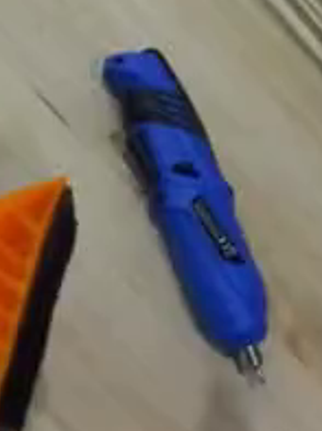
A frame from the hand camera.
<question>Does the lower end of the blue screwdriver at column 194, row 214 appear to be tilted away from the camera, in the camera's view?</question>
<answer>no</answer>
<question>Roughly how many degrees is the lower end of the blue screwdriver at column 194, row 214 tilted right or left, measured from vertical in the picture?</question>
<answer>20° right</answer>
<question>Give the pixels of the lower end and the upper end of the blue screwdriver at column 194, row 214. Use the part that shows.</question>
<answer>column 256, row 383 and column 132, row 48</answer>
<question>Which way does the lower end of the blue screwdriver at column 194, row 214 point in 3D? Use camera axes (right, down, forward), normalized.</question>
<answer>[0.33, 0.92, -0.19]</answer>
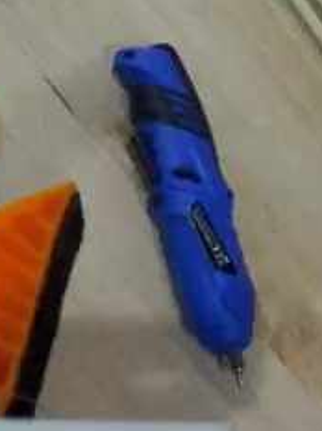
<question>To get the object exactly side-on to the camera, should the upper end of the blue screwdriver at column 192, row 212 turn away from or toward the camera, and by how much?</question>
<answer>turn it 5° toward the camera</answer>
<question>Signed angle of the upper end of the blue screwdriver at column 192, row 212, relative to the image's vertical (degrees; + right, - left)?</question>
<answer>-16</answer>
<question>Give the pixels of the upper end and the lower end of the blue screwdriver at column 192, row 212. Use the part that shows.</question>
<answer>column 144, row 42 and column 241, row 385</answer>
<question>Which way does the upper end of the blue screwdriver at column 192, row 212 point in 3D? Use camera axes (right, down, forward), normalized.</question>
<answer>[-0.27, -0.96, 0.08]</answer>
